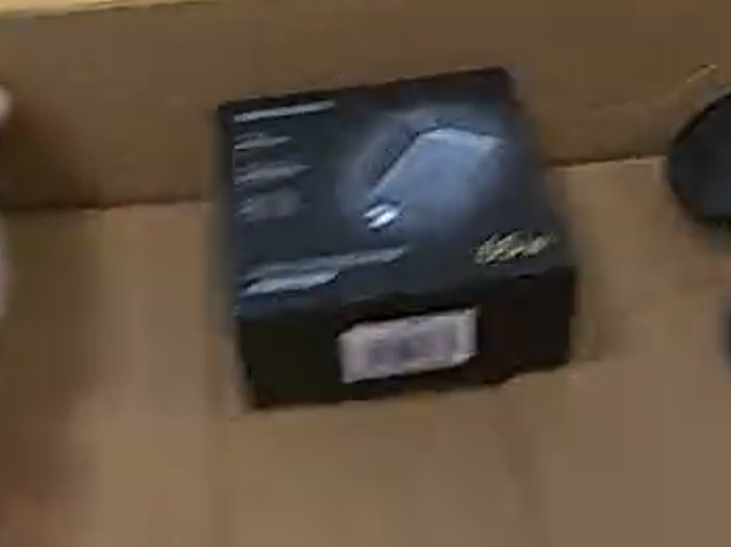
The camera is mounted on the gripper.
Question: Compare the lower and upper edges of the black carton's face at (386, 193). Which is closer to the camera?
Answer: Lower.

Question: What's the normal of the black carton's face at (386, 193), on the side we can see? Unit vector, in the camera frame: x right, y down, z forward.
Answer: (-0.05, -0.69, -0.72)

